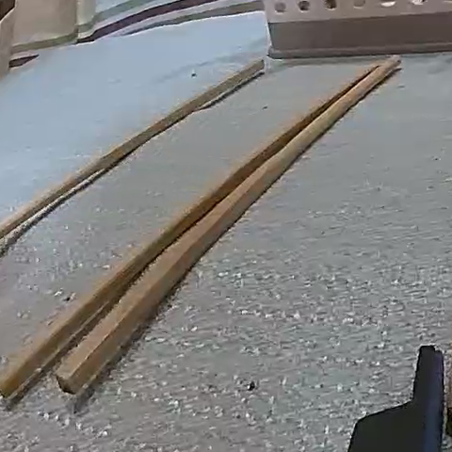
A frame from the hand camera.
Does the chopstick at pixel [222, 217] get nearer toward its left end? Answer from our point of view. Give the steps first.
Ends: left [63, 389]; right [397, 57]
Axis, right to left (right, down, forward): (-0.57, 0.56, -0.60)
Result: yes
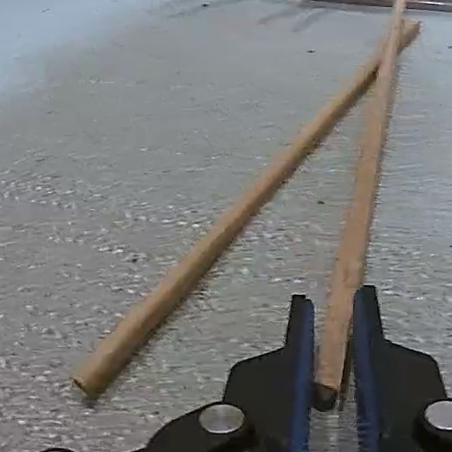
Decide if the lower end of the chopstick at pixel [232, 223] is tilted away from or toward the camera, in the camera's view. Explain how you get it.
Ends: lower [84, 391]; upper [385, 56]
Axis, upper to lower (right, down, forward): (-0.55, 0.60, -0.58)
Result: toward
